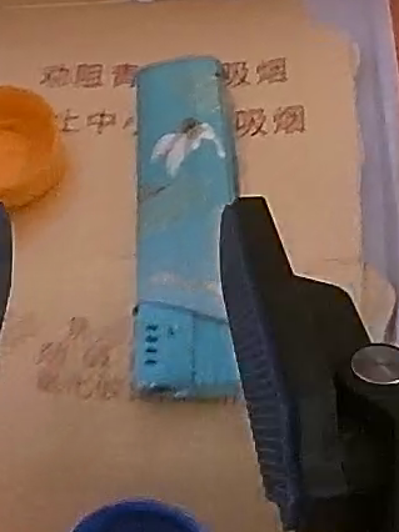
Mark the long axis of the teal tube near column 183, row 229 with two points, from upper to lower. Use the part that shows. column 189, row 58 and column 175, row 400
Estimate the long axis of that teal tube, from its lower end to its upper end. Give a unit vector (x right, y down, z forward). (0.02, -0.93, 0.37)
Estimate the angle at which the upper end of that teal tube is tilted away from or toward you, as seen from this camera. 26° away
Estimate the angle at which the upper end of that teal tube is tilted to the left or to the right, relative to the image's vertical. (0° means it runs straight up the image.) 2° right
